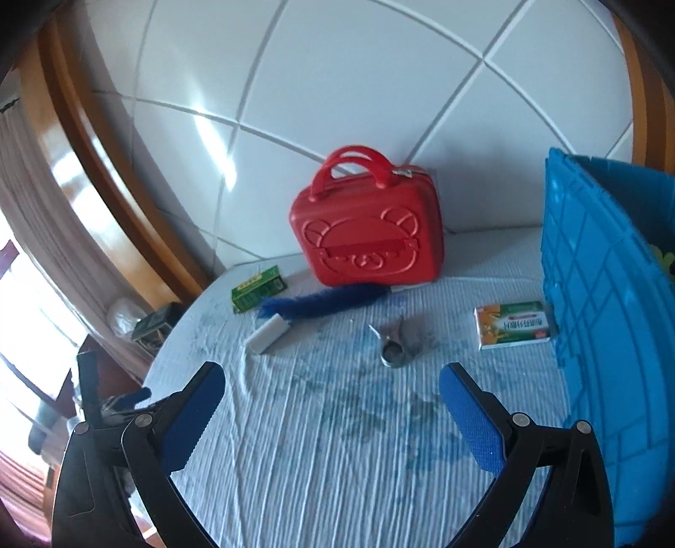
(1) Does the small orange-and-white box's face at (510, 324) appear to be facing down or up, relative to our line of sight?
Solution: Up.
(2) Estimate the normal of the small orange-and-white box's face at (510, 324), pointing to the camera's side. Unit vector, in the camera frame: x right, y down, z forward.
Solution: (-0.33, -0.70, -0.64)
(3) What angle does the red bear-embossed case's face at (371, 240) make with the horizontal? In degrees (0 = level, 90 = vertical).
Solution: 87 deg.
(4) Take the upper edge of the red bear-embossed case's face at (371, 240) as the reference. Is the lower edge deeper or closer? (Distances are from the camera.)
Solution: Deeper.
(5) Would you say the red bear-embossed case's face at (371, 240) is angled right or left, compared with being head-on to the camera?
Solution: Left.
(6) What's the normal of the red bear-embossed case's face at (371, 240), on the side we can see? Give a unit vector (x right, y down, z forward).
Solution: (-0.25, 0.67, -0.70)
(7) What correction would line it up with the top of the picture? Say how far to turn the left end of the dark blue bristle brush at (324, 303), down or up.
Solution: Turn it 10 deg up.
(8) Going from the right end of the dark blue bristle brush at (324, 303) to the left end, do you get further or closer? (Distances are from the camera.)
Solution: Further.
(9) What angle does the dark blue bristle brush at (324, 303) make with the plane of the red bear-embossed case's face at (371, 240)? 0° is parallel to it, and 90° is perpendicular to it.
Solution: 12 deg.
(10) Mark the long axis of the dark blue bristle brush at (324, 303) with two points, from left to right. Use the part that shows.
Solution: (257, 315) and (391, 290)
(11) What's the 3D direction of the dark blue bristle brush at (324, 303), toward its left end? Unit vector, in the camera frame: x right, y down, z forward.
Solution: (-0.95, 0.20, 0.23)
